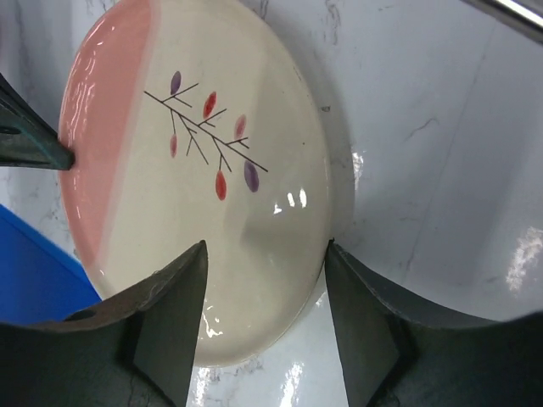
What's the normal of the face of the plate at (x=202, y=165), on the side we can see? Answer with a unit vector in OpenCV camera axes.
(-0.52, 0.14, -0.84)

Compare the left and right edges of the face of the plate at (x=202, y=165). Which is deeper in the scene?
left

